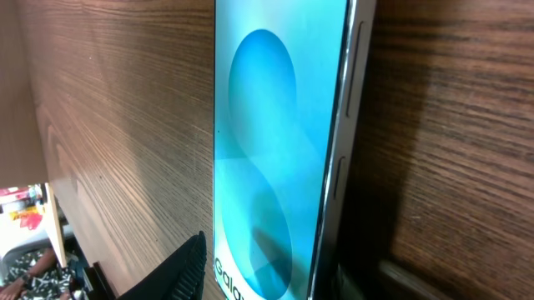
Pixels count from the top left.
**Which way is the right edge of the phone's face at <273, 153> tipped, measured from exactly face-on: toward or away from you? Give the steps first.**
Normal (right, down, forward): (-0.73, 0.15, -0.66)
Result: toward

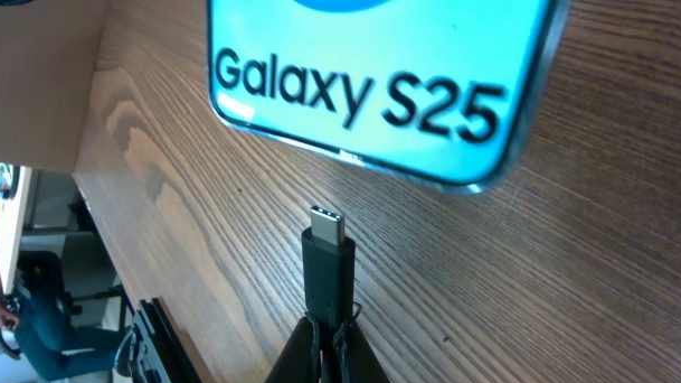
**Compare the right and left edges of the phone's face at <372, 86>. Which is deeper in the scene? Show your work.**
Normal (right, down, forward): (-0.56, 0.22, -0.80)
Result: left

